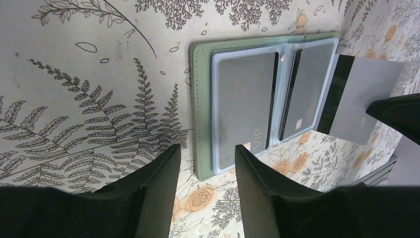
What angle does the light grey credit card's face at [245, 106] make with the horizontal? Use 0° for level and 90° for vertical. 2°
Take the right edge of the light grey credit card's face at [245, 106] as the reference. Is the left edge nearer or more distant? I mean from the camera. nearer
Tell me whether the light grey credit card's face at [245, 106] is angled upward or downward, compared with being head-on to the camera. down
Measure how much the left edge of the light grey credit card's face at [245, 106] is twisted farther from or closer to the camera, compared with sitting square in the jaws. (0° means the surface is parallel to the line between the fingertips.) closer by 32°
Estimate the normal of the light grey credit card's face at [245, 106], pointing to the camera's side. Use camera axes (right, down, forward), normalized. (0.52, 0.36, -0.77)
